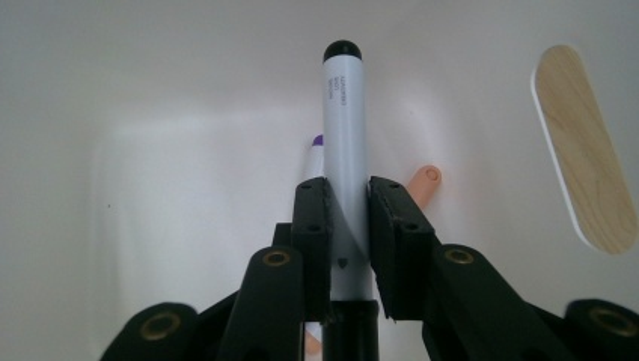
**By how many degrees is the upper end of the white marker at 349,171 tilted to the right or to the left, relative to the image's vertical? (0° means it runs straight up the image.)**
left by 2 degrees

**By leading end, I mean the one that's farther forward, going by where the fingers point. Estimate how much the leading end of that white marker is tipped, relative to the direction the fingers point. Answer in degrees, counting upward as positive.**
57

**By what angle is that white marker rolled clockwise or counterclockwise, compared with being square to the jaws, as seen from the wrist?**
0 degrees

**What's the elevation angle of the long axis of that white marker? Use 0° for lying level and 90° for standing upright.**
3 degrees

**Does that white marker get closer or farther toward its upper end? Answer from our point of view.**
farther

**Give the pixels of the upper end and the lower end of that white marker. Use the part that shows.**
345,40 and 352,300

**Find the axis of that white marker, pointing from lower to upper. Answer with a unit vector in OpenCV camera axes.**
x=0.00, y=-0.96, z=0.26

